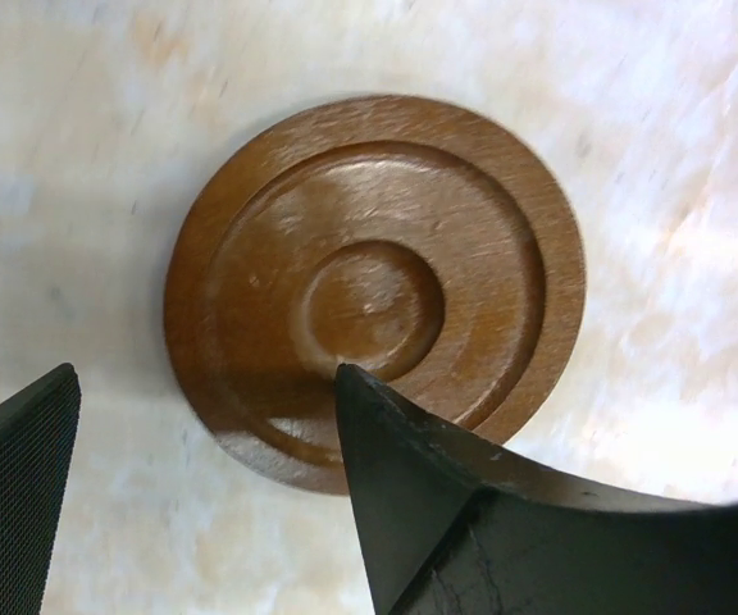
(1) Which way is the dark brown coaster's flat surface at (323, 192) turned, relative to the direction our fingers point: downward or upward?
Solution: up
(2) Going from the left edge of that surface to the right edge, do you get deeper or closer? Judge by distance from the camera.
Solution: deeper
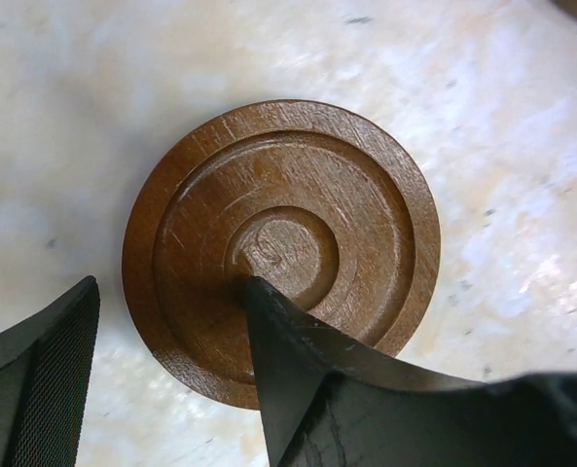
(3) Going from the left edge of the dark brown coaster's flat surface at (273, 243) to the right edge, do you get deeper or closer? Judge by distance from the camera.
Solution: deeper
